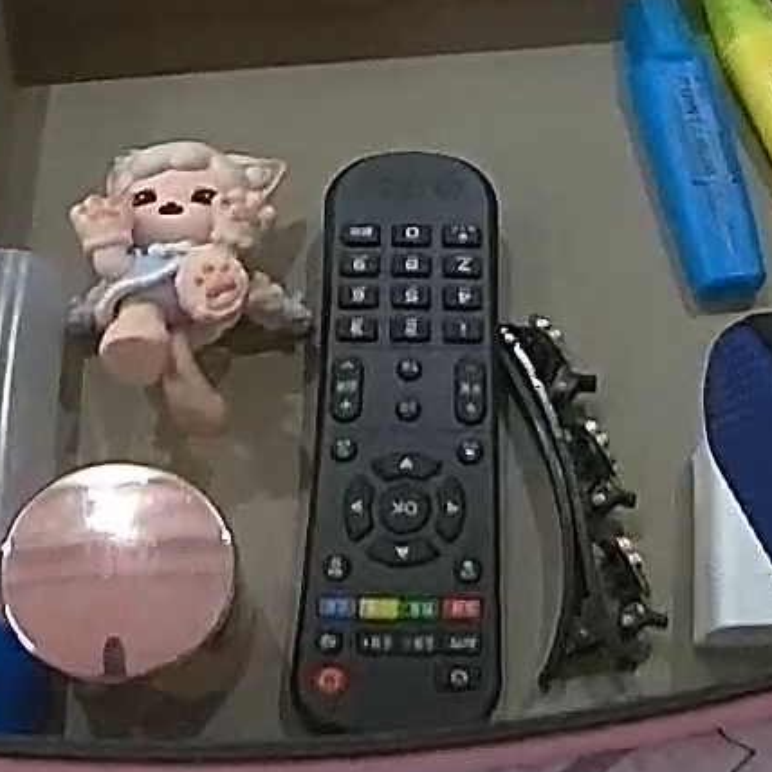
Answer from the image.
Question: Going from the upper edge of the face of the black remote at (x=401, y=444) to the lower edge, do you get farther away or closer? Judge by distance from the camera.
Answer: closer

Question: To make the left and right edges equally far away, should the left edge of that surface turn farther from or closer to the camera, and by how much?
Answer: 0°

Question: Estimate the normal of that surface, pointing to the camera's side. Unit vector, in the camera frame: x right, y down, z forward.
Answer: [-0.01, -0.38, -0.93]

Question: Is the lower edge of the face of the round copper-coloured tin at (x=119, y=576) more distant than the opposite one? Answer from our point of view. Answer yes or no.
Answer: no

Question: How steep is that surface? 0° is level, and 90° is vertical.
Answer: 1°

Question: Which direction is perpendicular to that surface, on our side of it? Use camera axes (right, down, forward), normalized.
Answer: [0.03, -0.41, -0.91]

